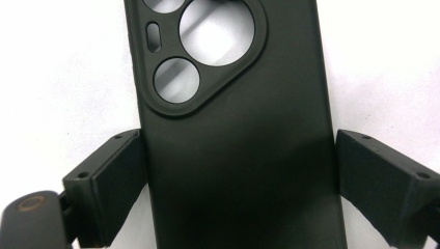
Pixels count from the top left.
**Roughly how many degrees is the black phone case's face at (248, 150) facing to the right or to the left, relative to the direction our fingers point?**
0°

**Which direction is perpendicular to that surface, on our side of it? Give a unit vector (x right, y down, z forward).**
[0.00, 0.03, -1.00]

